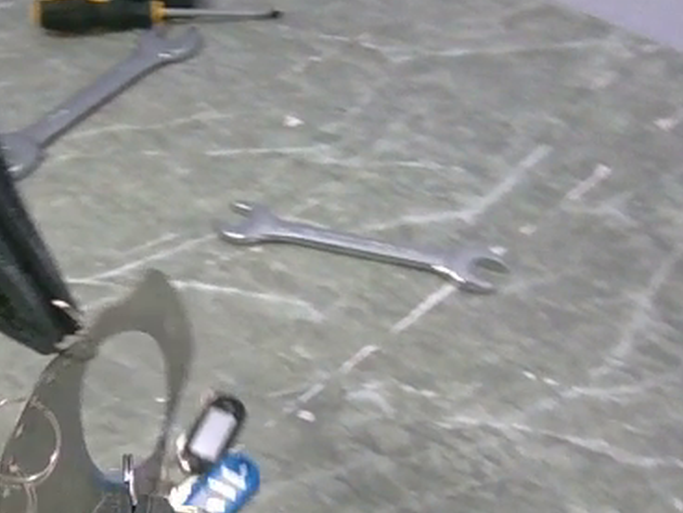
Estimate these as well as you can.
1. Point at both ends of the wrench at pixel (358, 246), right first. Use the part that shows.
(505, 277) and (219, 217)
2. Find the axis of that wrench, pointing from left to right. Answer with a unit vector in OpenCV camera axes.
x=0.97, y=0.22, z=-0.14
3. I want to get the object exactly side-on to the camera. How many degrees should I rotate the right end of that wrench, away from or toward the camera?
Turn it away from the camera by 7 degrees
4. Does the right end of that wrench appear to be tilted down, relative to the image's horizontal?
Yes
